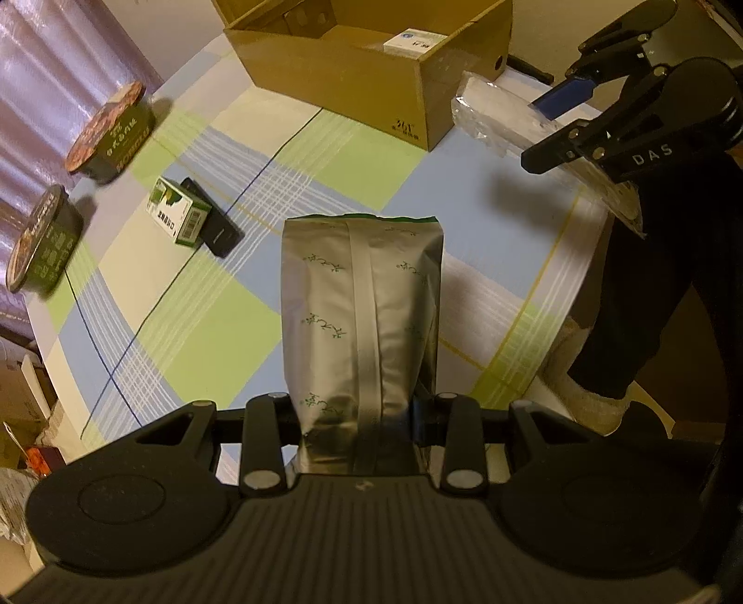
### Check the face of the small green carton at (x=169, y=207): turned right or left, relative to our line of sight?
left

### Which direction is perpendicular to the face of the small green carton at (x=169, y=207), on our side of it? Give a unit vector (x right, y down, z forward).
(-0.38, -0.06, -0.92)

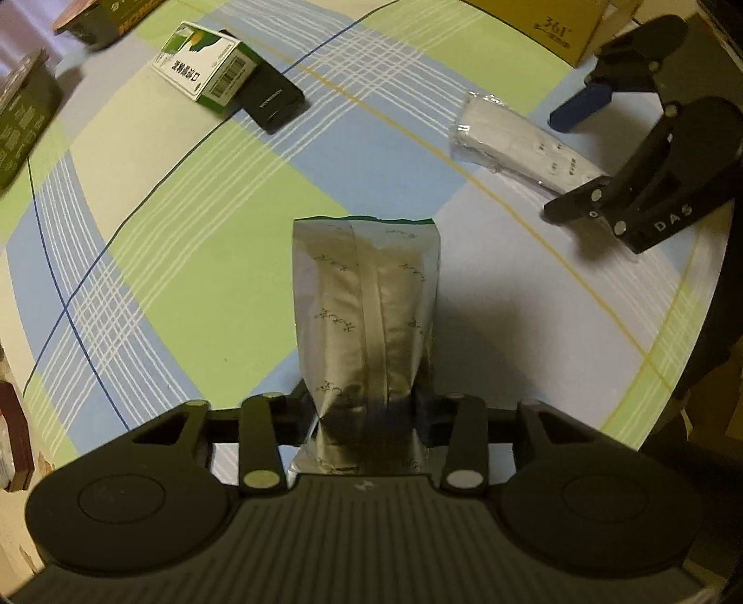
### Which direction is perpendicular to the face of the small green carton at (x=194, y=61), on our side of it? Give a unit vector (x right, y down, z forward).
(-0.30, 0.06, -0.95)

